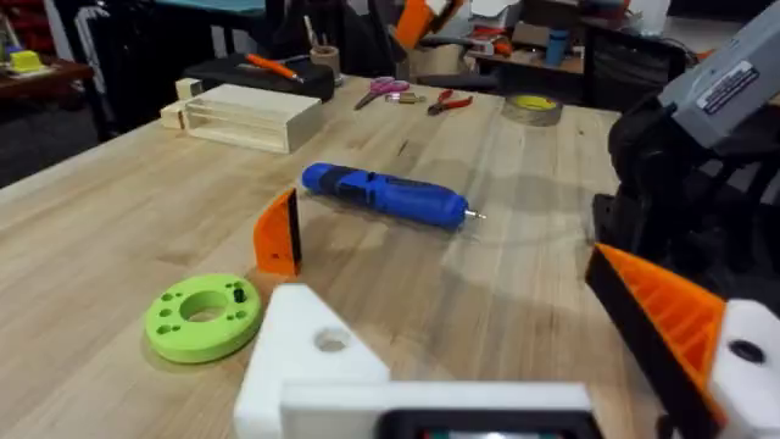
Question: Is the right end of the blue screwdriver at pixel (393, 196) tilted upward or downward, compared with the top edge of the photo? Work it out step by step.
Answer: Ends: right (484, 219); left (303, 172)
Result: down

